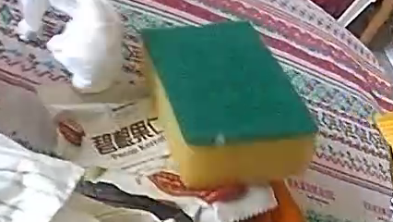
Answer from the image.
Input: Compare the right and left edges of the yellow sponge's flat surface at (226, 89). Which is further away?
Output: The right edge
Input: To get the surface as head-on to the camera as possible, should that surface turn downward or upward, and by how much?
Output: Turn it 46° downward
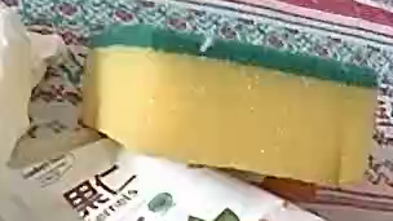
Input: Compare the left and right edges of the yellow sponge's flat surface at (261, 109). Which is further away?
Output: The right edge
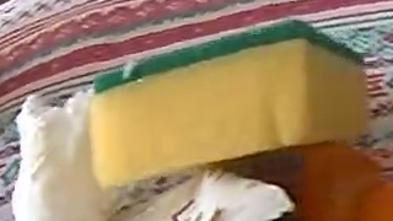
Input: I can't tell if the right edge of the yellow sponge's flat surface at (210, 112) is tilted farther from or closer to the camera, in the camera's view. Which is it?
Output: Closer to the camera
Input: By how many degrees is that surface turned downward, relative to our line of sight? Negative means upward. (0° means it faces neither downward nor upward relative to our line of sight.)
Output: 0
